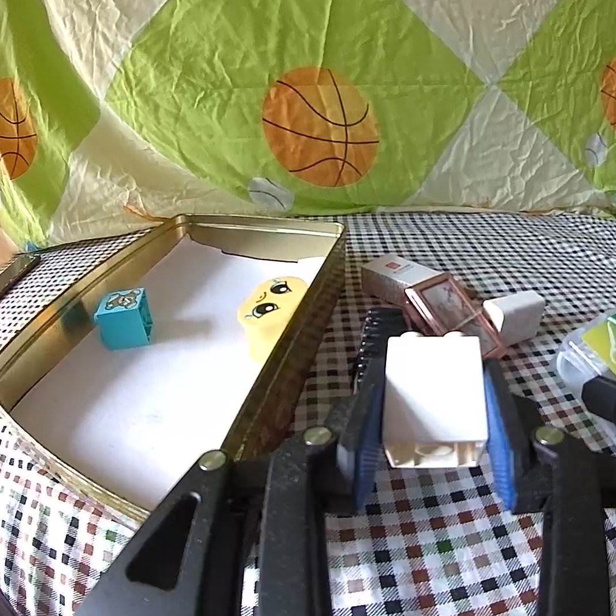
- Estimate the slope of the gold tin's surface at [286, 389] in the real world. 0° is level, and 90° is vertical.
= 87°
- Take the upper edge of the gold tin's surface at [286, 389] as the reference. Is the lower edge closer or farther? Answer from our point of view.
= Farther
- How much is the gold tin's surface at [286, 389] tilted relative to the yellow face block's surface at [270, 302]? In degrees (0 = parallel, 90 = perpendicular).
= 88°
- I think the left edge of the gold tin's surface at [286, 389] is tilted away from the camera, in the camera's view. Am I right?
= Nope
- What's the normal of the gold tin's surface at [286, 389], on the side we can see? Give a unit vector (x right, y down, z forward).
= (0.95, 0.09, -0.29)
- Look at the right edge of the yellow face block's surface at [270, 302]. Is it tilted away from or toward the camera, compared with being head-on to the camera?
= Toward
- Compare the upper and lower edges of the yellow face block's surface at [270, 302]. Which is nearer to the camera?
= Lower
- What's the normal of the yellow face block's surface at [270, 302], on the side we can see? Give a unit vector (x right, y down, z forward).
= (-0.13, -0.82, -0.55)
